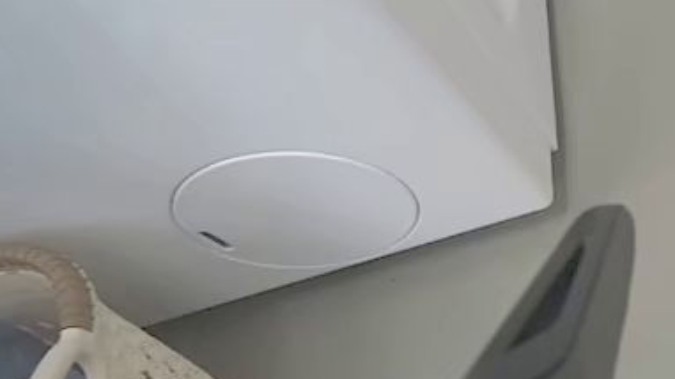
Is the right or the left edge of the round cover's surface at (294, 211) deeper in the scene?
left
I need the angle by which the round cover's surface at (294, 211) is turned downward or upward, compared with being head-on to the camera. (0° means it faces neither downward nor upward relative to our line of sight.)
59 deg down
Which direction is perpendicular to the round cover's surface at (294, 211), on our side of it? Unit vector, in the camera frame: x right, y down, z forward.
x=-0.07, y=0.84, z=-0.53
